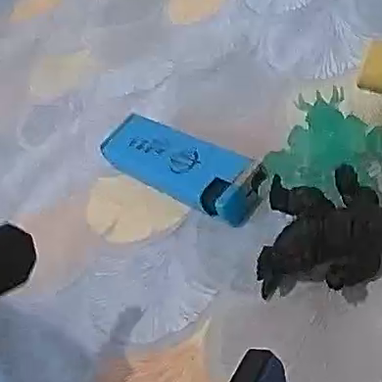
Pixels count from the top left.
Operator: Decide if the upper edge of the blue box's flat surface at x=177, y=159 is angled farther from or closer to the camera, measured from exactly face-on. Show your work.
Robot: Normal (right, down, forward): (-0.40, -0.66, -0.64)
Result: Farther
